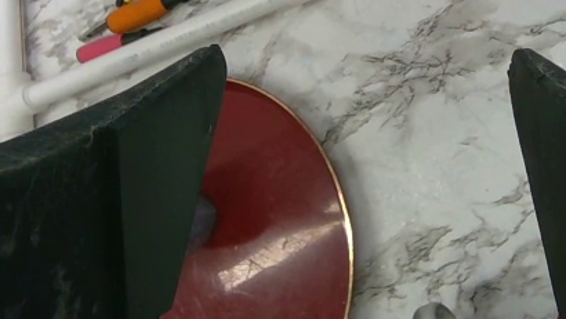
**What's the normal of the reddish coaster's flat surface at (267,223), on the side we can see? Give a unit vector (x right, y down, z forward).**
[-0.49, 0.01, -0.87]

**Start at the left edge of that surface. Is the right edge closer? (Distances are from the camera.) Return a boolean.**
true

